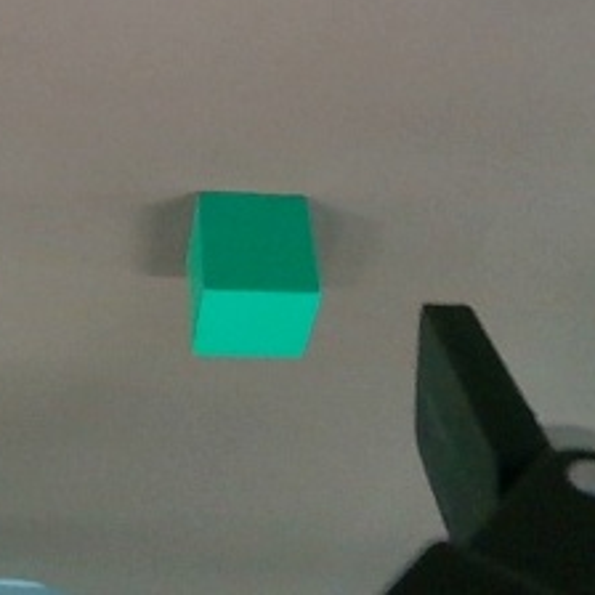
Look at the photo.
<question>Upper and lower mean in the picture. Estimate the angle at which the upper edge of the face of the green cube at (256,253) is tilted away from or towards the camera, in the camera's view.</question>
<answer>away from the camera by 36 degrees</answer>
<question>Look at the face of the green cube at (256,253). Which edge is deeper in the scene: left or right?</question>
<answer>the right edge</answer>
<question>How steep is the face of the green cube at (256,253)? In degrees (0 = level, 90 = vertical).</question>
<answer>90 degrees</answer>
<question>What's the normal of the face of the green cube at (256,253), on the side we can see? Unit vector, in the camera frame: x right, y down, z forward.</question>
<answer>x=0.16, y=-0.55, z=-0.82</answer>
